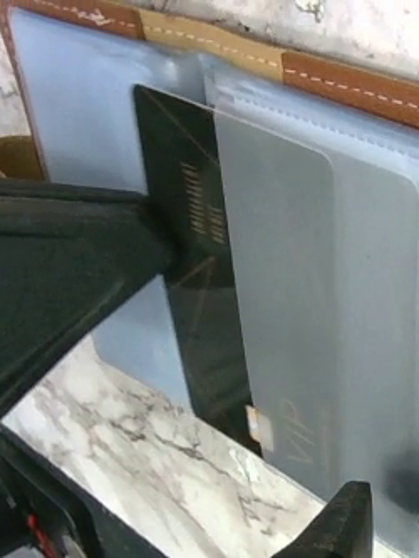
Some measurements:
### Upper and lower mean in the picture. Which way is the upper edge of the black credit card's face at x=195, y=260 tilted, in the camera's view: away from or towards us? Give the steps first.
Normal (right, down, forward): x=-0.79, y=0.33, z=-0.52
Result: towards

